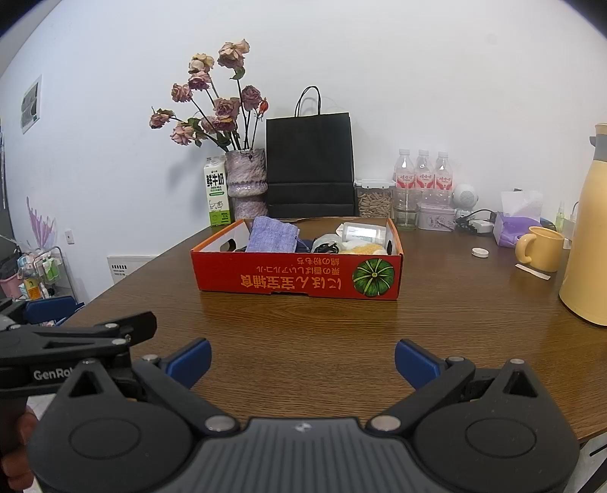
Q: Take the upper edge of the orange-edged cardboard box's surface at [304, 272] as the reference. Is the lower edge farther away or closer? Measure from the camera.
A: Farther away
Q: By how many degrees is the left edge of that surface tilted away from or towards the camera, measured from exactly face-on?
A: Away from the camera by 12°
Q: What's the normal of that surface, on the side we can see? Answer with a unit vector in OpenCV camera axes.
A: x=-0.19, y=0.37, z=-0.91
